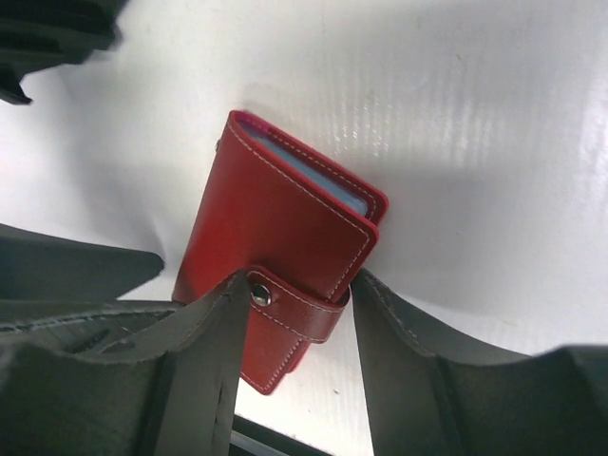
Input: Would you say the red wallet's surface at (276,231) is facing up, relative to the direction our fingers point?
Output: Yes
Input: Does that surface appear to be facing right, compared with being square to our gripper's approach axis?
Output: No
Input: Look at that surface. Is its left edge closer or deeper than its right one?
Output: Deeper
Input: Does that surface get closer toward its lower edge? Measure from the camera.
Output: No
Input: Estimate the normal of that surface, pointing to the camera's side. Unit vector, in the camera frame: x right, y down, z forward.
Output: [-0.48, 0.23, -0.84]
